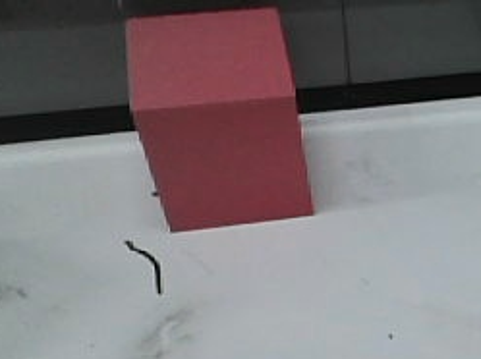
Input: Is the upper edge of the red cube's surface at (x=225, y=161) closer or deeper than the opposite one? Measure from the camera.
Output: Closer
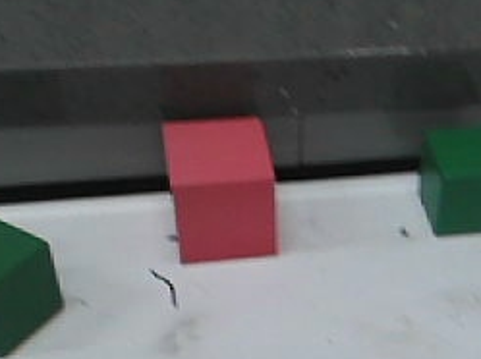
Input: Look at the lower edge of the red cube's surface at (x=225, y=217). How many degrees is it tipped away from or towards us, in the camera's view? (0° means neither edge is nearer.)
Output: Away by 40°
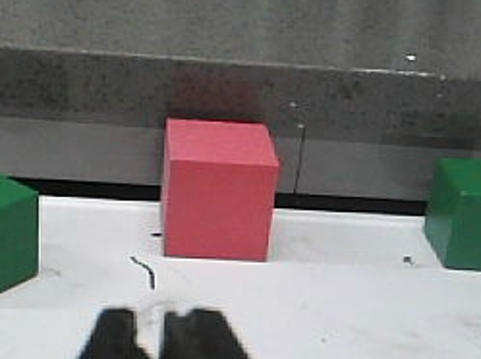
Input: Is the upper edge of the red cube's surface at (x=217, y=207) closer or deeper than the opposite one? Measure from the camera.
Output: Closer
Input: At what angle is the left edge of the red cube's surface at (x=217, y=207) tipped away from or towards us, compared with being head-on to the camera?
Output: Towards by 5°
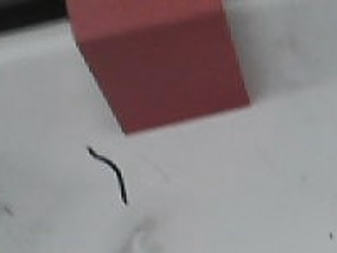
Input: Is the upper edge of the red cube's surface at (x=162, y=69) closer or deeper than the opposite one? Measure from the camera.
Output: Closer
